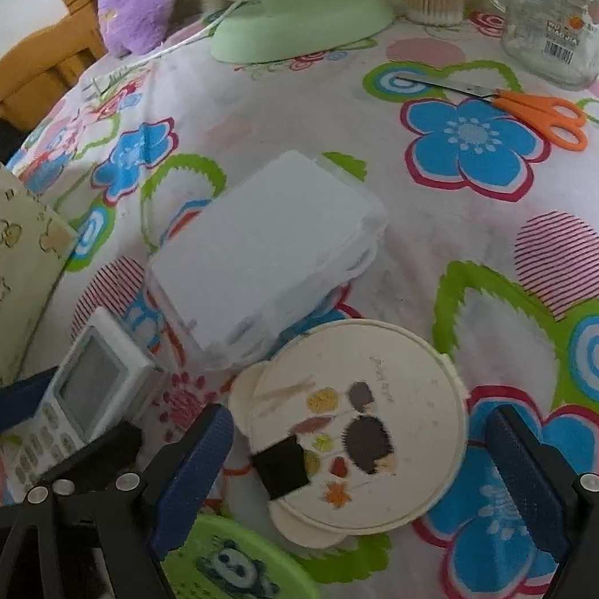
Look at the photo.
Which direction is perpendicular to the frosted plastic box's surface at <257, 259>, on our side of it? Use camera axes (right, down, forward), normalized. (-0.24, -0.38, -0.89)
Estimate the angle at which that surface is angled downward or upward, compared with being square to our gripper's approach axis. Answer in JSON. {"direction": "up", "degrees": 35}
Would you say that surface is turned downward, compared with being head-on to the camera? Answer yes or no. no
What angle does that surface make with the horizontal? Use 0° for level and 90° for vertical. 1°
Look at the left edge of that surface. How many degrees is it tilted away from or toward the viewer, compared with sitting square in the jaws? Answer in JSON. {"direction": "away", "degrees": 5}
